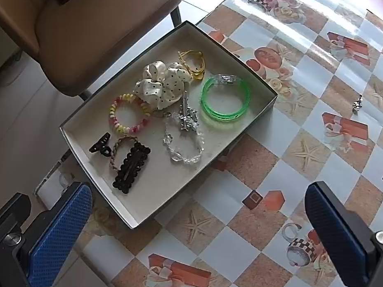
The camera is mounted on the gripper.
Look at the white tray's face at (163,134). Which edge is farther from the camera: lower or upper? Upper
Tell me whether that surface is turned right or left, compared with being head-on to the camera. Left
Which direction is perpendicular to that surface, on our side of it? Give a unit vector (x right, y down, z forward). (-0.10, -0.23, -0.97)
